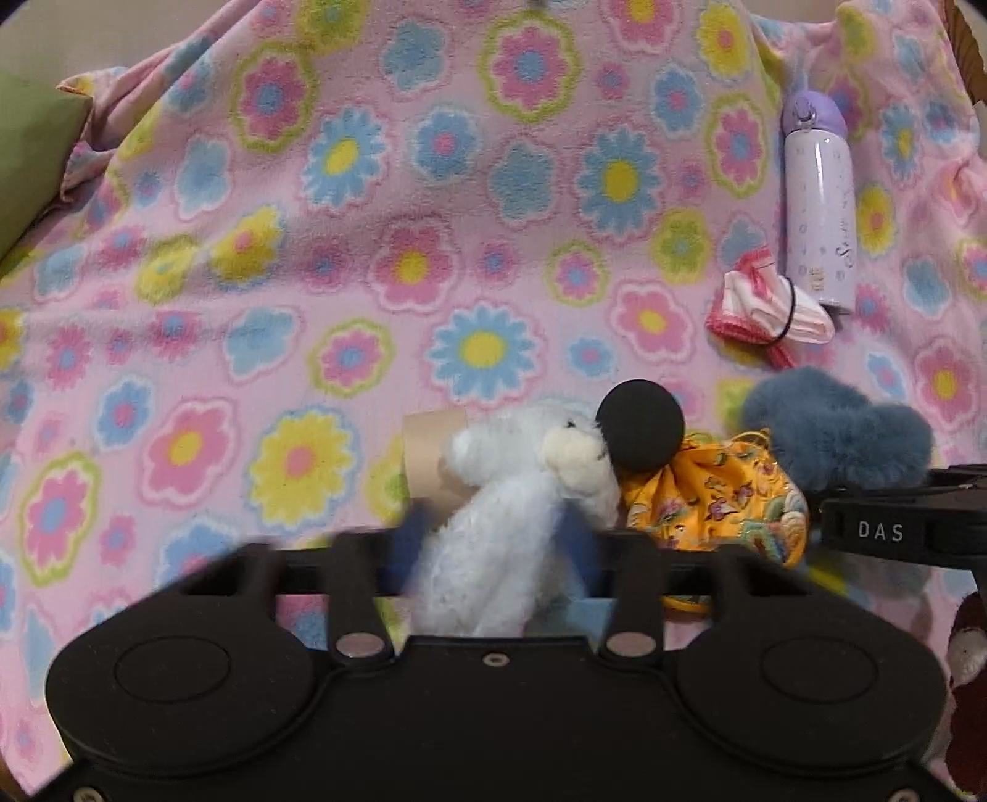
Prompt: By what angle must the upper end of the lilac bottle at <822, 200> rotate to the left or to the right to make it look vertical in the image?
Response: turn it to the right by 4°

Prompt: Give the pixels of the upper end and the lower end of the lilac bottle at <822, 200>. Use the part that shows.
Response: <807, 90> and <824, 311>

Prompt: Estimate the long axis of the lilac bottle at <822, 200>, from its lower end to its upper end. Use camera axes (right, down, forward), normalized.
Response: [0.10, -0.99, -0.10]

